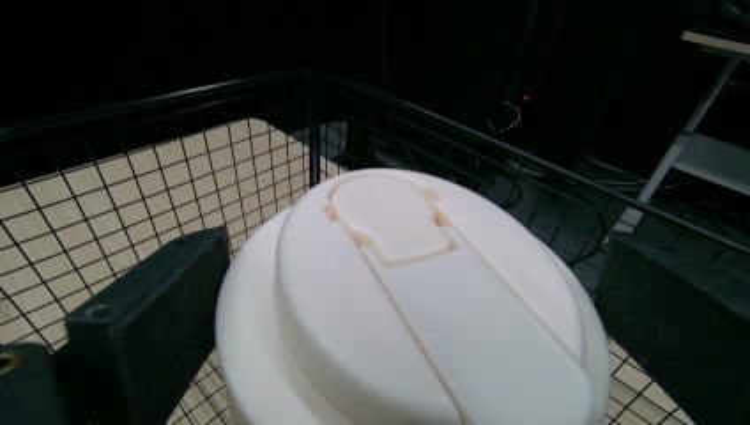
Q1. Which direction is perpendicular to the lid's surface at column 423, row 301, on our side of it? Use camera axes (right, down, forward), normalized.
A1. [0.09, -0.76, -0.64]

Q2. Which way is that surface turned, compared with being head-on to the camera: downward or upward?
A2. up

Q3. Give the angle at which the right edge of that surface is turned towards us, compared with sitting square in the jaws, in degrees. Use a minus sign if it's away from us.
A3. -5

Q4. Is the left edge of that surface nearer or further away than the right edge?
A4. nearer

